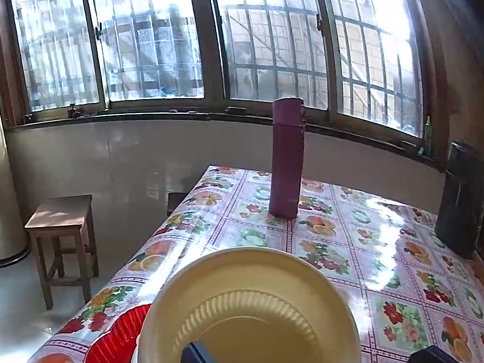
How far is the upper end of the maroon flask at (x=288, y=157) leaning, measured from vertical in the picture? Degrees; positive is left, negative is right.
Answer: -3
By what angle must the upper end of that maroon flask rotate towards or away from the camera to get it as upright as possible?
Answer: Turn it away from the camera by 1 deg
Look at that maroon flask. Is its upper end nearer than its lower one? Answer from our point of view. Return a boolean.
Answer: True
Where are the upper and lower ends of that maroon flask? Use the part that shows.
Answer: (x=288, y=96) and (x=282, y=219)
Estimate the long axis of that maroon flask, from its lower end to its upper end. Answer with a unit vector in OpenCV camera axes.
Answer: x=0.07, y=-0.96, z=-0.27
